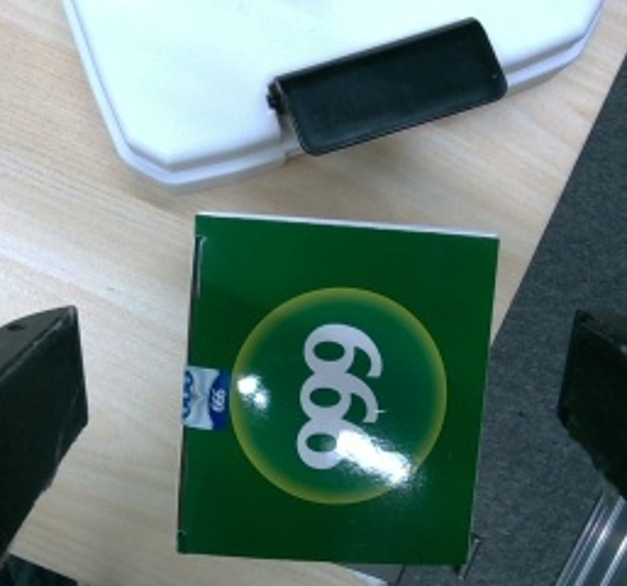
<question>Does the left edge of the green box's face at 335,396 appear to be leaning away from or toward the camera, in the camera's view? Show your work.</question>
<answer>Normal (right, down, forward): [0.10, 0.07, -0.99]
Result: Toward</answer>
